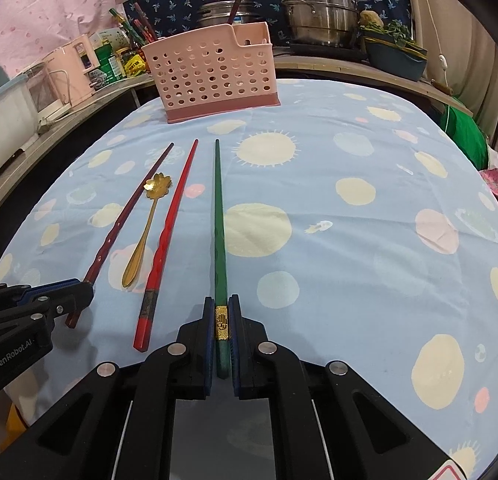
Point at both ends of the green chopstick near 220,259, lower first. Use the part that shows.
223,379 and 217,139

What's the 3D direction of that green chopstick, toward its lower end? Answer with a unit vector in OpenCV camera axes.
[0.11, 0.73, -0.68]

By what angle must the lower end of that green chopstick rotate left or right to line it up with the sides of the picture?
turn it left by 2°

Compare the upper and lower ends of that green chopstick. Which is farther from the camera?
the upper end

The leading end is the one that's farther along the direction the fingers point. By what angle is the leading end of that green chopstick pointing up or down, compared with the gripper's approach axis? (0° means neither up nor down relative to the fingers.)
up by 34°

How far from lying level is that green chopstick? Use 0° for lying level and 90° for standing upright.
4°

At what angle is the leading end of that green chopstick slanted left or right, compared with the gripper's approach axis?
left by 2°

